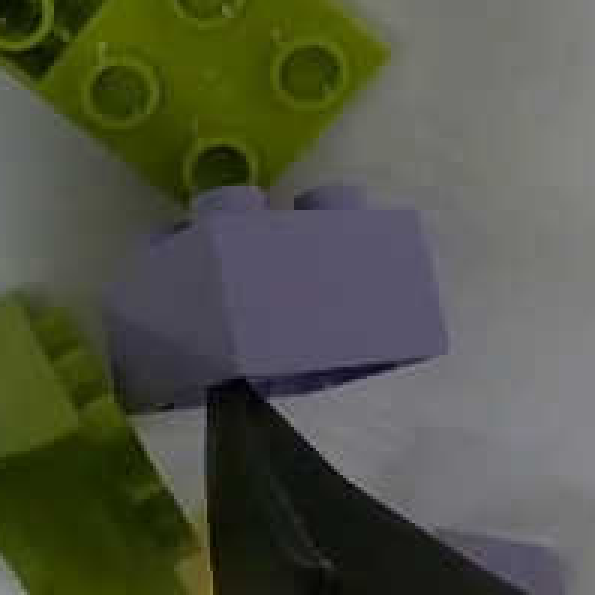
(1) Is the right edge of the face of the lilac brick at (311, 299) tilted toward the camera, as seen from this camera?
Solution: no
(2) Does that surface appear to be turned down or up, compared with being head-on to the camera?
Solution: up
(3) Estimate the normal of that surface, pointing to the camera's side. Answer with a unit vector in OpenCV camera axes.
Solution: [0.63, -0.25, -0.74]
